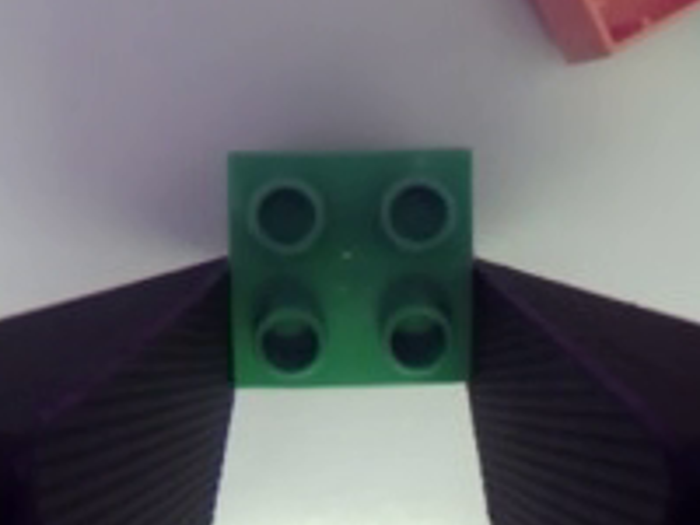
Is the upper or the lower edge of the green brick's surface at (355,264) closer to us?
Upper
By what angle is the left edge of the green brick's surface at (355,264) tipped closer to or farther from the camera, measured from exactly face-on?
2 deg farther
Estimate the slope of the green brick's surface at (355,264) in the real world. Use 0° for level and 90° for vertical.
6 deg
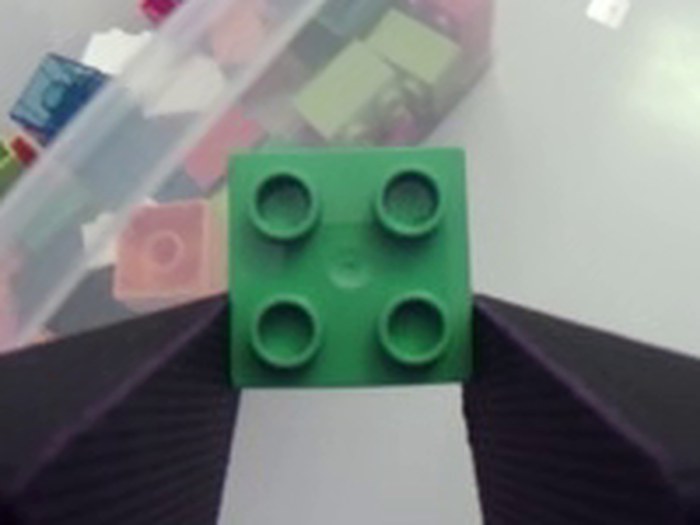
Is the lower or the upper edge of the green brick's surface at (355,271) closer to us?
Lower
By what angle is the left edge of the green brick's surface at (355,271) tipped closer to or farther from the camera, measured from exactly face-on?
0 deg
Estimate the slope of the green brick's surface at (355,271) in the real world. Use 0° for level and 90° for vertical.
13 deg
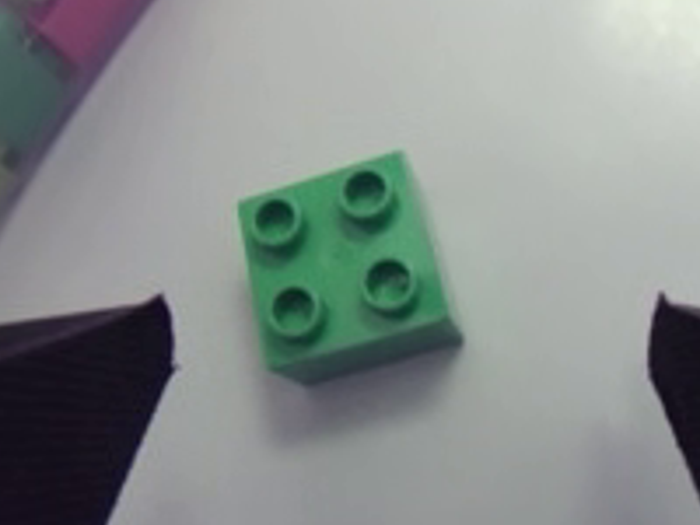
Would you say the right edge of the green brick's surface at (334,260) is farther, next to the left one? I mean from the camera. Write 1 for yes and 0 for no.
0
